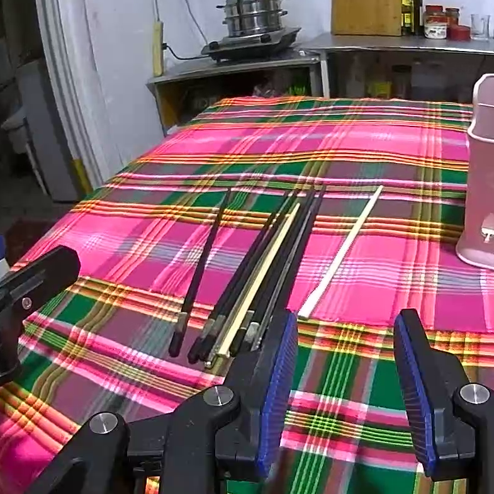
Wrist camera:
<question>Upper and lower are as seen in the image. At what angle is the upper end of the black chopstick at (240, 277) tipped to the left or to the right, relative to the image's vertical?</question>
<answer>Right by 30°</answer>
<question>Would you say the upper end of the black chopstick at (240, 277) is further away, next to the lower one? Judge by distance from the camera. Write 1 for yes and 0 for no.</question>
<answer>1</answer>
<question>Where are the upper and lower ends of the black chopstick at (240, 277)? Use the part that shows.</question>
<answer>(291, 191) and (192, 364)</answer>
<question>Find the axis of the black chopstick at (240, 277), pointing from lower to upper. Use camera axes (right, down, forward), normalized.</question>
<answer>x=0.37, y=-0.59, z=0.72</answer>
